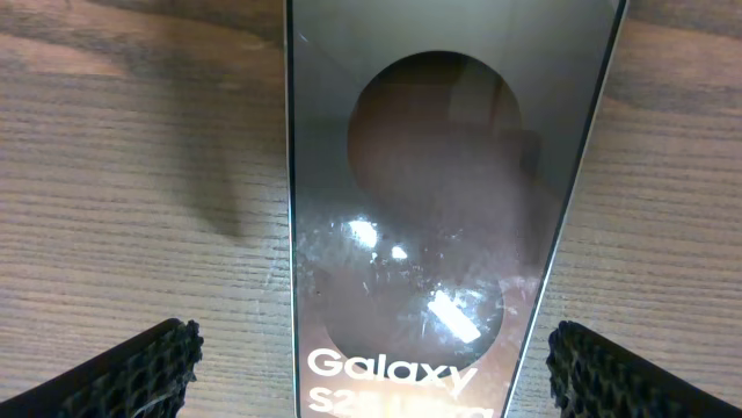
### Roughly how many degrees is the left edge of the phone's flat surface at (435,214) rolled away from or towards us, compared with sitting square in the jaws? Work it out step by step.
Normal (right, down, forward): x=-0.03, y=0.30, z=-0.95
Line between the fingertips: x=1.00, y=0.01, z=-0.01
Result: 1 deg away

